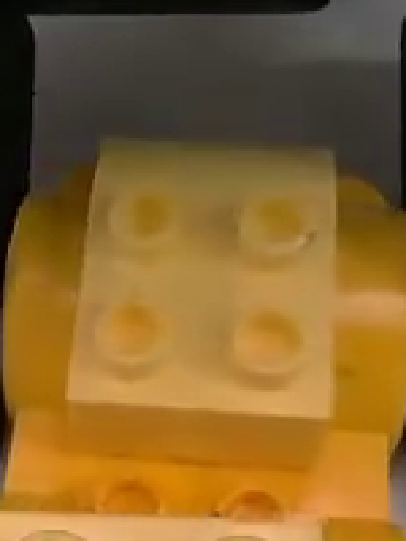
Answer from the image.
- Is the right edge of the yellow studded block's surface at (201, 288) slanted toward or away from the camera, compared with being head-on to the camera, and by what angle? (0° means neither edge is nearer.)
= 3 degrees away.
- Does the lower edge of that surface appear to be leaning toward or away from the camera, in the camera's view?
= Toward.
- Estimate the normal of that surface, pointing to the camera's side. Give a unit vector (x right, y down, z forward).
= (0.04, -0.48, -0.88)
